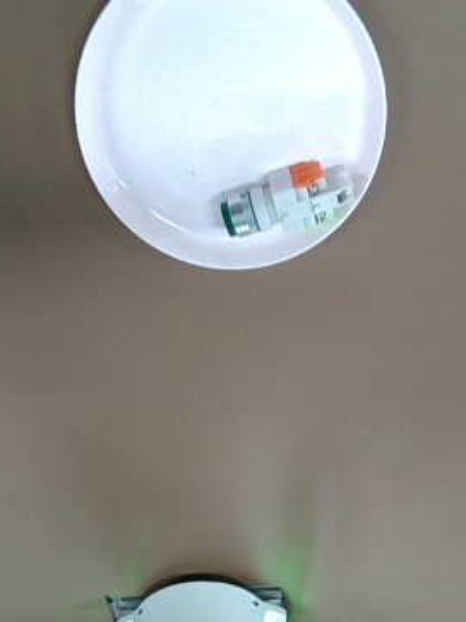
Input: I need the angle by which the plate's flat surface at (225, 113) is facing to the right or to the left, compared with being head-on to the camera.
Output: 1 deg to the right
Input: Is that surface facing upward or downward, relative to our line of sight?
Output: downward
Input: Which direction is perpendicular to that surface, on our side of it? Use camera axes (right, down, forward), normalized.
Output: (0.03, 0.52, -0.86)
